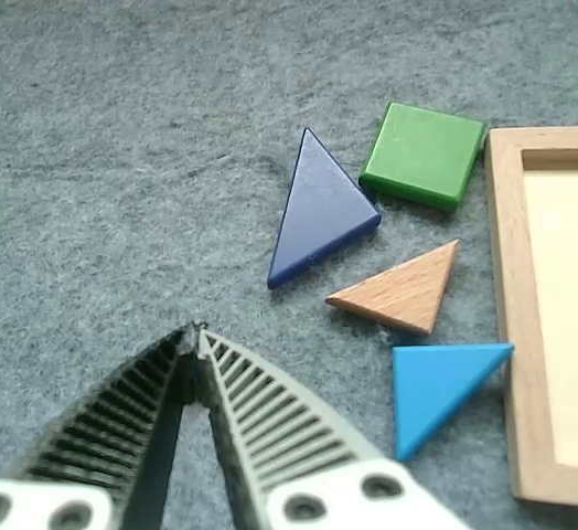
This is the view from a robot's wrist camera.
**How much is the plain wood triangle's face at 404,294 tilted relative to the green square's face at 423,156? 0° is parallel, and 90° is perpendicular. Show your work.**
Normal (right, down, forward): [-0.07, -0.36, -0.93]
Other normal: [-0.07, -0.35, -0.93]
Result: 0°

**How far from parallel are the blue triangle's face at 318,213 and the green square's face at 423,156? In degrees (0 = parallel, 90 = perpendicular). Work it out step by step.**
Normal (right, down, forward): [-0.07, -0.36, -0.93]
Other normal: [-0.07, -0.35, -0.93]
Result: 0°

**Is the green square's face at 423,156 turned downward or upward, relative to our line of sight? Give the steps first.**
Normal (right, down, forward): [-0.07, -0.35, -0.93]
Result: upward

